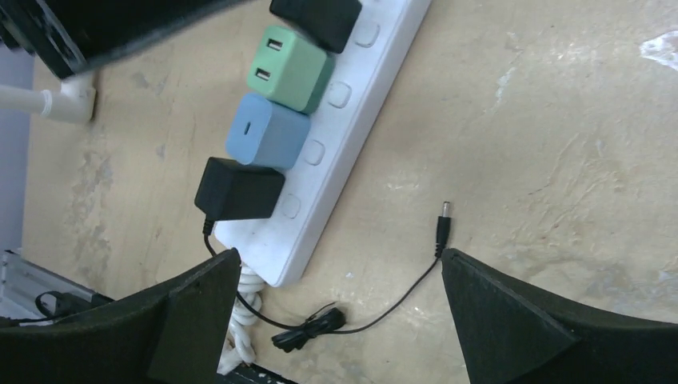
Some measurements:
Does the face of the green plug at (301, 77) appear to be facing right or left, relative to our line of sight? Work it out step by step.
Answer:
Normal (right, down, forward): [0.71, 0.48, -0.51]
Result: Right.
